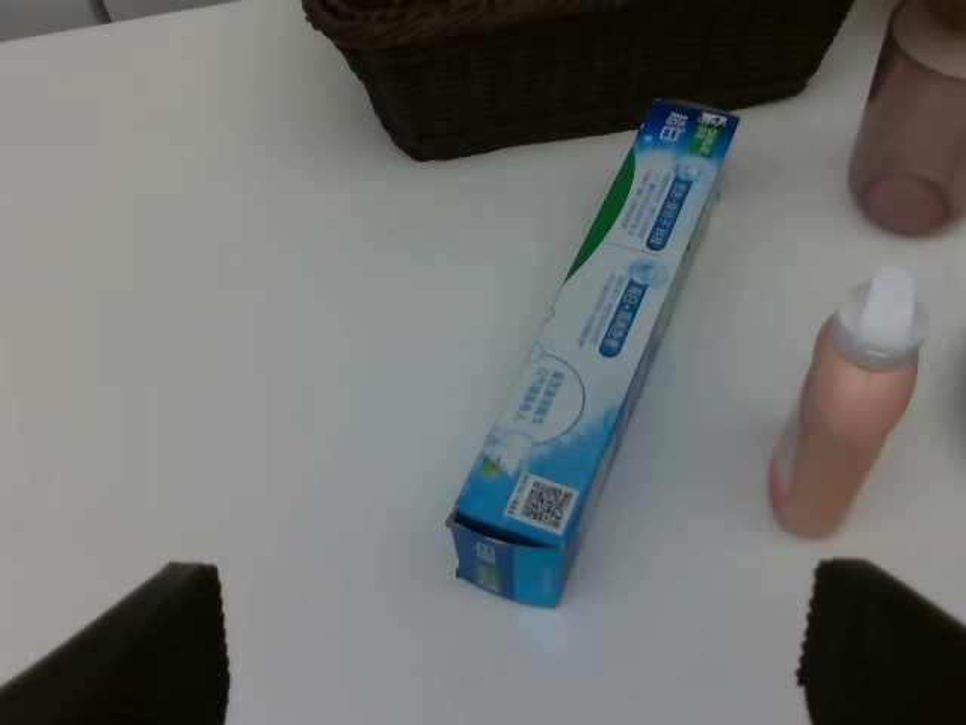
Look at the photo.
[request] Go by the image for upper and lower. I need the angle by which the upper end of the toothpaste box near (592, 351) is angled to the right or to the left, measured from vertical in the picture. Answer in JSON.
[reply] {"direction": "right", "degrees": 23}
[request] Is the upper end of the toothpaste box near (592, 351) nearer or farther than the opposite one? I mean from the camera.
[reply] Farther.
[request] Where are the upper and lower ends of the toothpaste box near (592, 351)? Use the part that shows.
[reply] (699, 103) and (491, 589)
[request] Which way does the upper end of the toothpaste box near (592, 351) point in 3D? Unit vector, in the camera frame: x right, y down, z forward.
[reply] x=0.38, y=-0.76, z=0.53
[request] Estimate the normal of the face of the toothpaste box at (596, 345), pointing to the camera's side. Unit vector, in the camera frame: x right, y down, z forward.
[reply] x=-0.06, y=-0.59, z=-0.80
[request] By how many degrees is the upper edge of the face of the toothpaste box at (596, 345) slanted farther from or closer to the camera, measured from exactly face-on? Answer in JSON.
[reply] {"direction": "farther", "degrees": 37}
